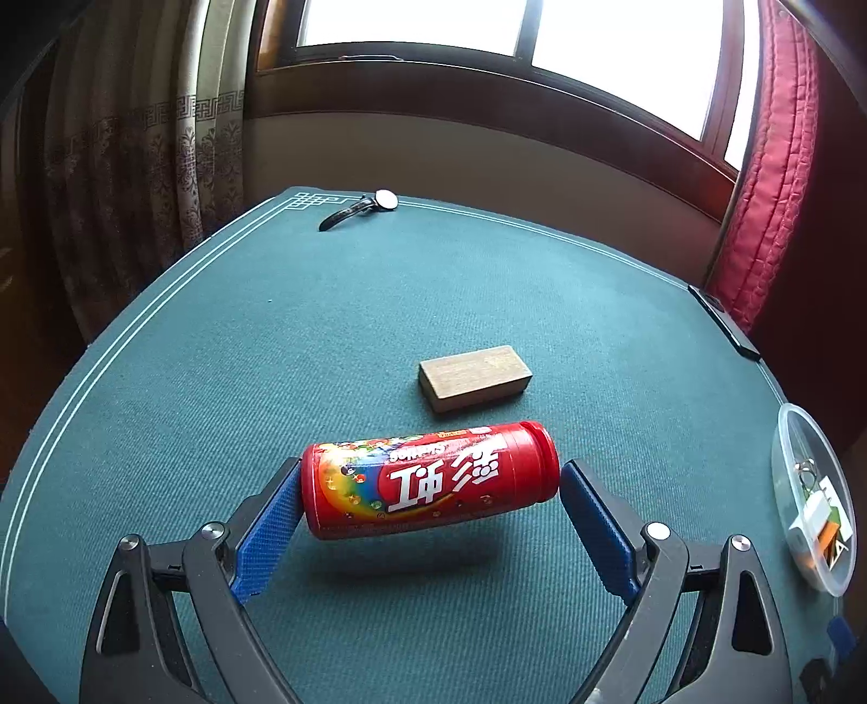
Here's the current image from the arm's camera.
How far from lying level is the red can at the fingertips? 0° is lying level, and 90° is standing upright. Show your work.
Ends: left <303, 500>; right <556, 453>
Axis, right to left (right, down, forward): x=-0.96, y=0.10, z=-0.25
Up: x=0.15, y=-0.73, z=-0.67
Result: 3 degrees
